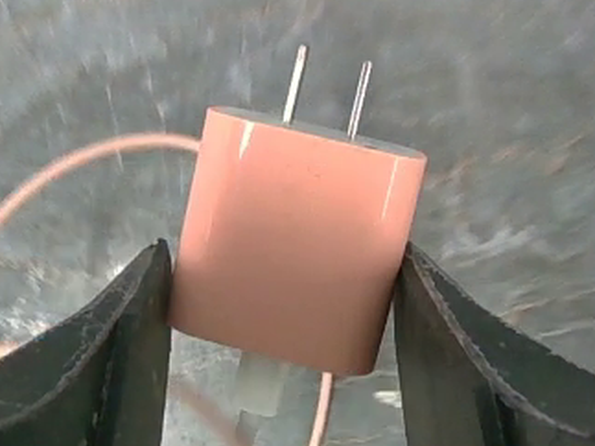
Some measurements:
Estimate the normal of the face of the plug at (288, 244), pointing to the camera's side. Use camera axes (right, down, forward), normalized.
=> x=-0.03, y=0.16, z=-0.99
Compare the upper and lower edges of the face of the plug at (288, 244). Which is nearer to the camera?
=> upper
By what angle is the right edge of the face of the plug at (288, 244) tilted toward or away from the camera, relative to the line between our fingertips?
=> 2 degrees toward
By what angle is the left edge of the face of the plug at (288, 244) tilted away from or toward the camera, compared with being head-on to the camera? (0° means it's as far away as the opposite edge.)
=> 3 degrees away
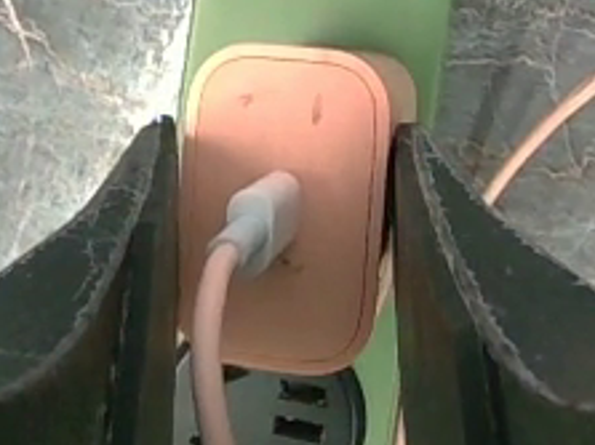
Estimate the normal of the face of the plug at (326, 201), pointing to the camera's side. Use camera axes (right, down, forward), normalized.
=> x=-0.09, y=0.14, z=-0.99
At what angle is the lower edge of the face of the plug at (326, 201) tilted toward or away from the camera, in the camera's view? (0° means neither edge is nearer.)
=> 7 degrees away
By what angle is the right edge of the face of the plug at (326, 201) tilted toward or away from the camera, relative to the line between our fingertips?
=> 5 degrees toward
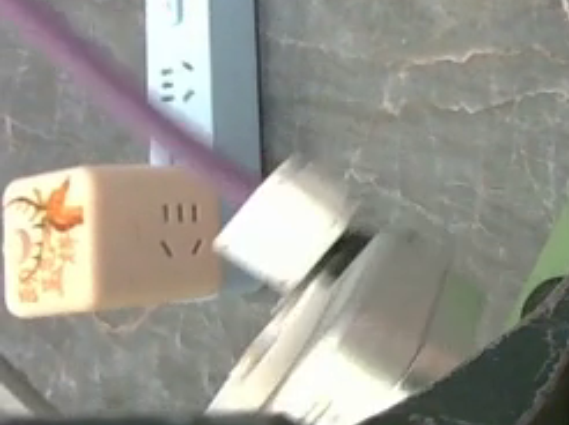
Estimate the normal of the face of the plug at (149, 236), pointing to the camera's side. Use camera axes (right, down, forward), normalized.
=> x=0.61, y=-0.05, z=-0.79
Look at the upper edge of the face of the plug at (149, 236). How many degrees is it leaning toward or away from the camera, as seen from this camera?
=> 2 degrees away
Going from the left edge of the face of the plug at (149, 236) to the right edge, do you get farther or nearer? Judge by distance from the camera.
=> farther
